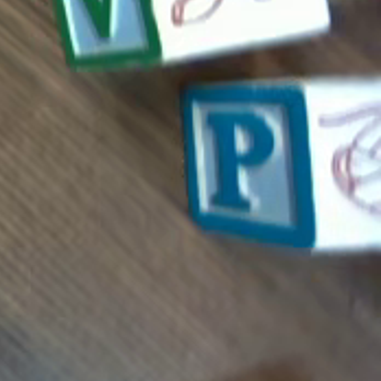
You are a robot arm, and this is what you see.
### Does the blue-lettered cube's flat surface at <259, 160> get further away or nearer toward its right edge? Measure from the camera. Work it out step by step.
Normal (right, down, forward): (-0.80, 0.11, -0.60)
Result: nearer

